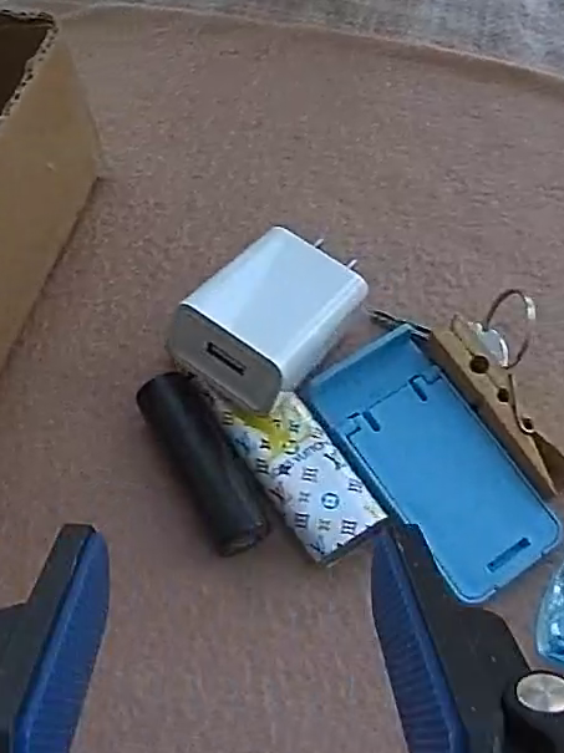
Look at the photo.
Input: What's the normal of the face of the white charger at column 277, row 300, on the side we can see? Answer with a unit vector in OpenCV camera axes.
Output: (0.27, -0.59, -0.76)
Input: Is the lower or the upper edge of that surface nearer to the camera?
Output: Lower.
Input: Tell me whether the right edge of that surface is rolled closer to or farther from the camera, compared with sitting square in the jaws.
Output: Farther.
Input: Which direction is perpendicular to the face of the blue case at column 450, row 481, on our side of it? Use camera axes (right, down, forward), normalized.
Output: (-0.04, -0.46, -0.89)
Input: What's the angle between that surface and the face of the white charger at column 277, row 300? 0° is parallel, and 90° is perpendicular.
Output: 21°.
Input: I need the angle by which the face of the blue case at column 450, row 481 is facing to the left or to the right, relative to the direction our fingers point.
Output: Left by 8°.
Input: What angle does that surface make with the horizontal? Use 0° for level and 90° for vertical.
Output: 0°.
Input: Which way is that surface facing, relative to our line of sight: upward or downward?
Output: Up.
